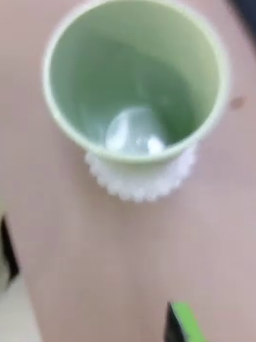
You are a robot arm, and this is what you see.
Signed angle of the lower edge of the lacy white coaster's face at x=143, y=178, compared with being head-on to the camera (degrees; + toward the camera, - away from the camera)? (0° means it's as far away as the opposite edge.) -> 4
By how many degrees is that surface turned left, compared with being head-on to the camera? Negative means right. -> 0
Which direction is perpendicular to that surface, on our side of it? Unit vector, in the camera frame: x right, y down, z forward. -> [-0.04, -0.10, -0.99]
